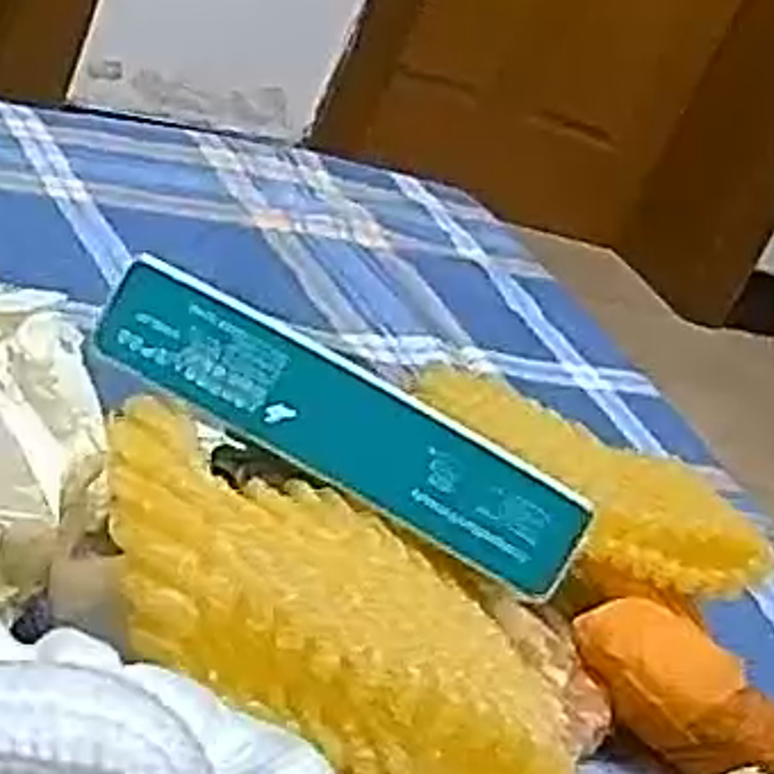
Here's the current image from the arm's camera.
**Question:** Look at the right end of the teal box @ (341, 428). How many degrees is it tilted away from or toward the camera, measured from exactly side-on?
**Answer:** toward the camera by 2°

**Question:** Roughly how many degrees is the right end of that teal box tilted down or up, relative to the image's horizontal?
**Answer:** down by 29°

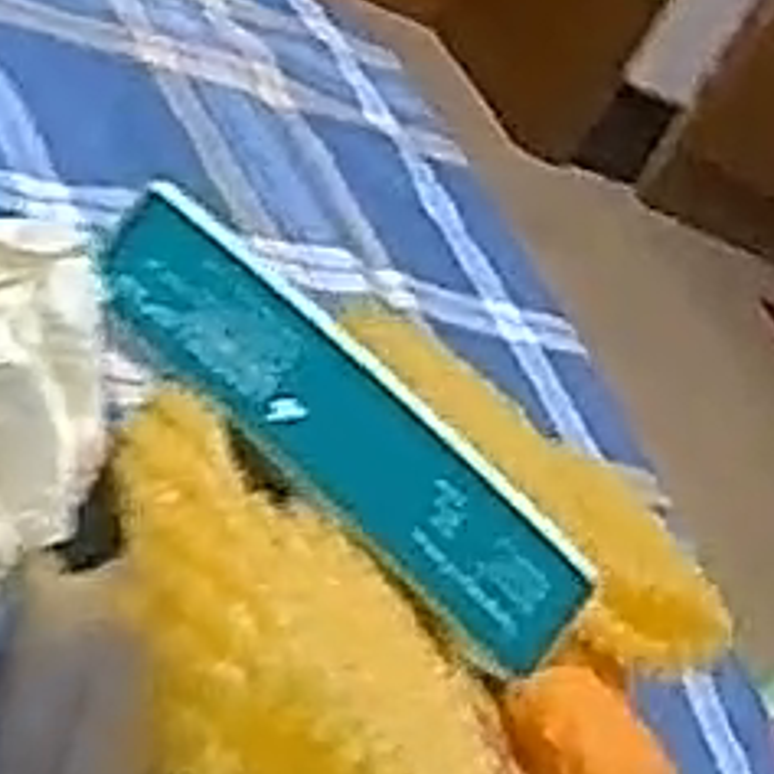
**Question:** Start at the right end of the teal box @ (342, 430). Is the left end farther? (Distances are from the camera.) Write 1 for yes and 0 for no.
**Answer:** 0

